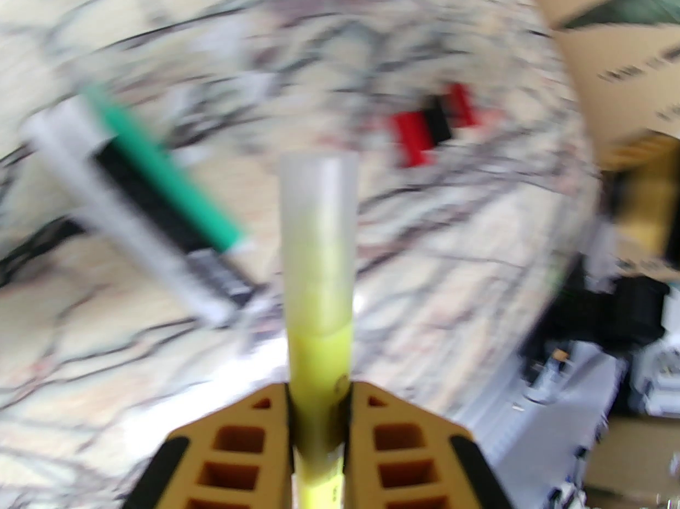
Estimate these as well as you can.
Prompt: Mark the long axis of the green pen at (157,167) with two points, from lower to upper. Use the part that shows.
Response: (237,248) and (85,84)

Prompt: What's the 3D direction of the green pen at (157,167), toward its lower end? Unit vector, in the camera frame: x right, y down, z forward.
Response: (0.63, 0.66, 0.40)

